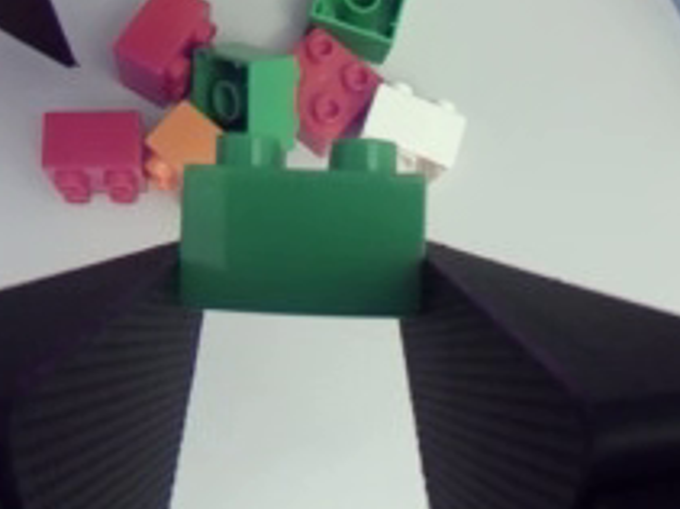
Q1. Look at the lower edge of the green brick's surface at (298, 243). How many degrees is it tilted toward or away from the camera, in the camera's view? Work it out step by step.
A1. Normal (right, down, forward): x=0.04, y=0.14, z=-0.99
Result: 7 deg away

